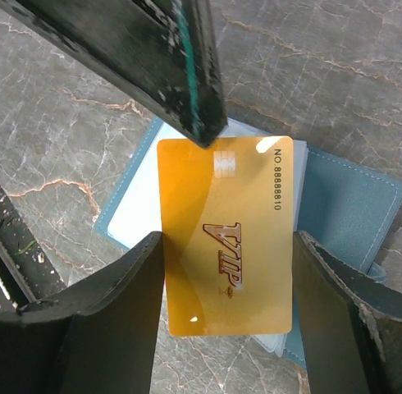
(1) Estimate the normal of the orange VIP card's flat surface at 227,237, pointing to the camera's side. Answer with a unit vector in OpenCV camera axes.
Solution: (-0.08, 0.18, -0.98)
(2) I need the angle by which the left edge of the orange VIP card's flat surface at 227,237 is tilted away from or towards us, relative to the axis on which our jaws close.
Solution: towards by 1 degree
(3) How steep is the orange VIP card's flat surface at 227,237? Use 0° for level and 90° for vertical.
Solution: 27 degrees
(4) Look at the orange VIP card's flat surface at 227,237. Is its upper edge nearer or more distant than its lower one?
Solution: nearer
